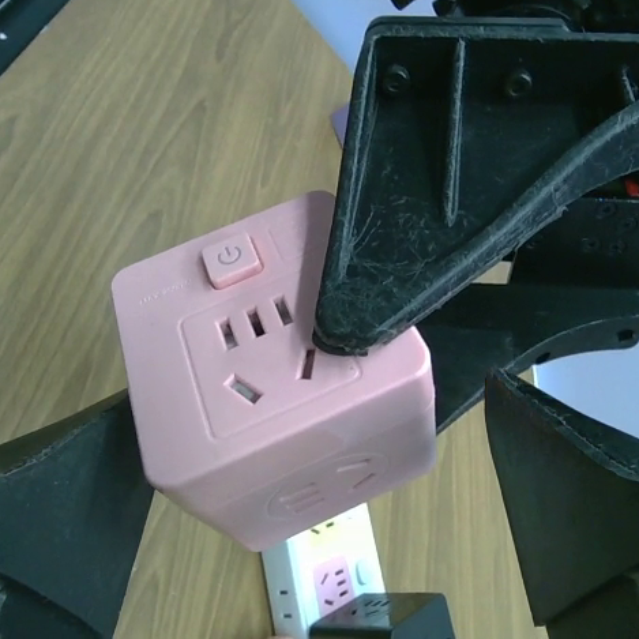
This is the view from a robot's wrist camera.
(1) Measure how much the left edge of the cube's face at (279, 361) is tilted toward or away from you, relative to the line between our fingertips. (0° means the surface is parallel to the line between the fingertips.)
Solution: away from me by 5°
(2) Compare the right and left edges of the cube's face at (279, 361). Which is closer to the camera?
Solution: the right edge
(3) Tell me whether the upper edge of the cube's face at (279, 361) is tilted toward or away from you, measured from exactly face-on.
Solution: away from me
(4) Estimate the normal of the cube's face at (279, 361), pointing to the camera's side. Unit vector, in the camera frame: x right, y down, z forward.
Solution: [-0.14, -0.49, -0.86]
